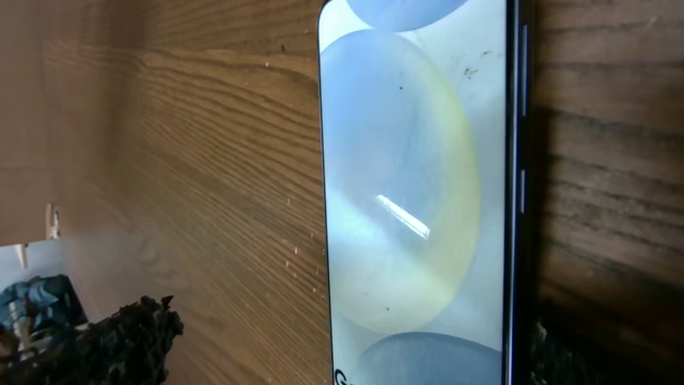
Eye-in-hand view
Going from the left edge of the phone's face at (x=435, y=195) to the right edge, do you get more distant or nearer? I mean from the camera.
nearer
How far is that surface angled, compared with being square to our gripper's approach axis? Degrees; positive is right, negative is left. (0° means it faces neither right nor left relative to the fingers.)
-43
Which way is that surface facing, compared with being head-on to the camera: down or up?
down
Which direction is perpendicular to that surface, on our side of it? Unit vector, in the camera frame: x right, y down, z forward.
x=-0.67, y=0.13, z=-0.73
